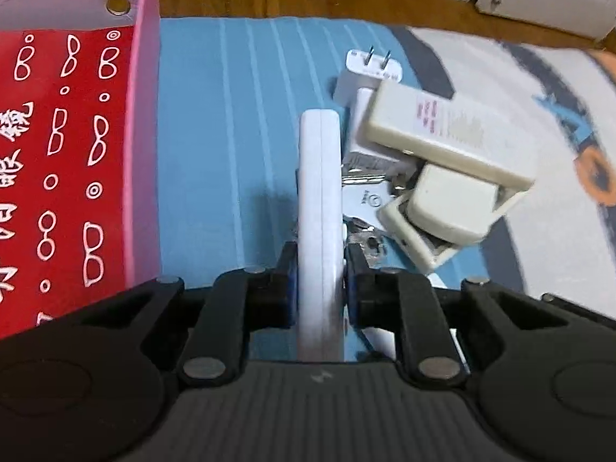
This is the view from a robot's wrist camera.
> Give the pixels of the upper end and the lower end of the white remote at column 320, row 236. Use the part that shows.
column 318, row 109 and column 322, row 361
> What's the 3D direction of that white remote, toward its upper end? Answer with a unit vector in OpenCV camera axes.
[-0.01, -0.98, 0.18]
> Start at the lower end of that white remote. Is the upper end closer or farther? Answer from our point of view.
Farther.
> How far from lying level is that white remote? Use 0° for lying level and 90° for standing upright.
10 deg.
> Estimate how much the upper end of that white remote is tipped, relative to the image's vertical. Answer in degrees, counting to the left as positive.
1
